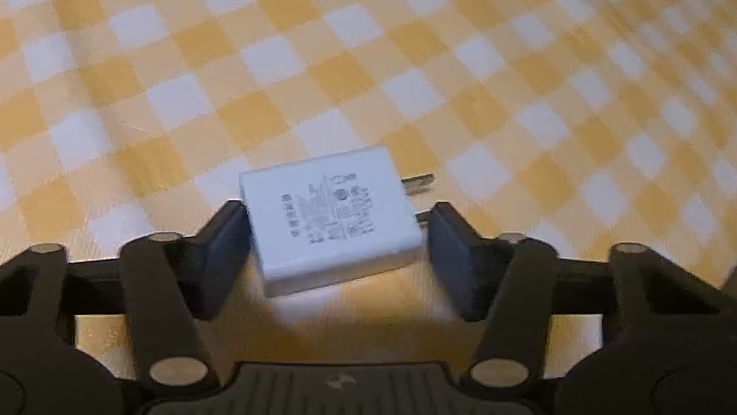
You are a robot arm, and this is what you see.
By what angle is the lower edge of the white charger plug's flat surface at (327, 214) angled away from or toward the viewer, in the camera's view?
21 degrees toward
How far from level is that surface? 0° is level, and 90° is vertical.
6 degrees
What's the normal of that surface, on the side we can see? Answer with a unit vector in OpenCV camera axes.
x=0.13, y=-0.36, z=-0.92
